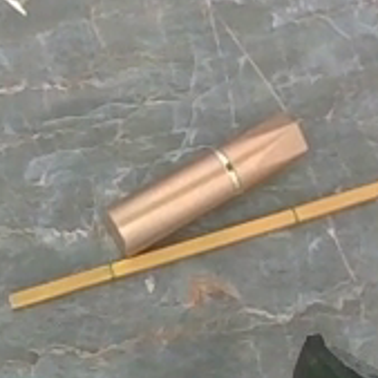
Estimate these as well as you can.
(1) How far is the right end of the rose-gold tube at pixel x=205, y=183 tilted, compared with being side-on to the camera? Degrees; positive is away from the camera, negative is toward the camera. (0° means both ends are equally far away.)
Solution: 14
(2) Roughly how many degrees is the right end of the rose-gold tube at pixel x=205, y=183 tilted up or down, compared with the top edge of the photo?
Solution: up by 30°
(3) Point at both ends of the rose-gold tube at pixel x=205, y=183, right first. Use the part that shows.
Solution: x=300, y=129 and x=113, y=236
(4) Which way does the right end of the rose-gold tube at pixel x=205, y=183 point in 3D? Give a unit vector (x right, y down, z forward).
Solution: [0.85, -0.48, 0.22]
